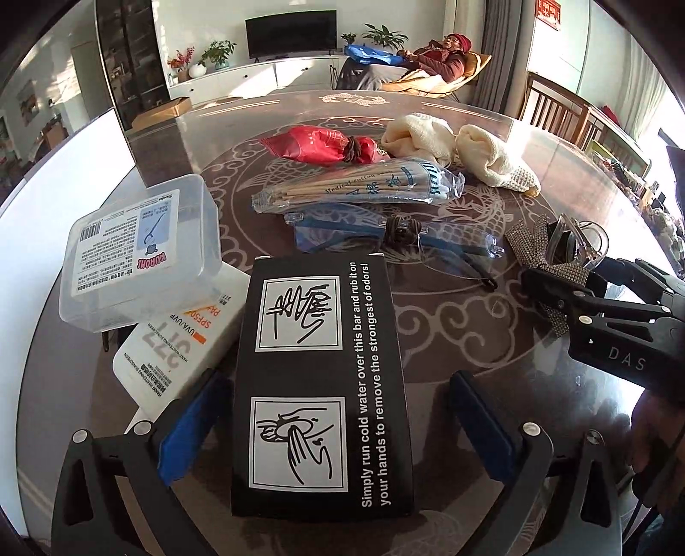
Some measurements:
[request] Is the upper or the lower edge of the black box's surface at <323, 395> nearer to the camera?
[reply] lower
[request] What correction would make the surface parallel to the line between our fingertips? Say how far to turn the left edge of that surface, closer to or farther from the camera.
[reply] turn it 1° closer to the camera
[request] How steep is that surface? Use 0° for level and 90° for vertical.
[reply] 0°
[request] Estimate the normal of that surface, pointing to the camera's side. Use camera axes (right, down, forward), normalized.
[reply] x=0.02, y=-0.60, z=-0.80
